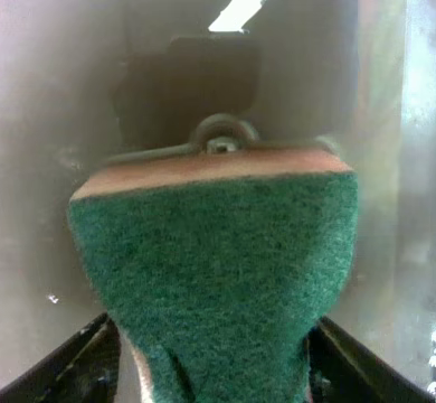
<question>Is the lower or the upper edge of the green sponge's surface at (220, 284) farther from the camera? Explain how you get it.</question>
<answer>Normal (right, down, forward): (0.04, 0.28, -0.96)
Result: The lower edge</answer>
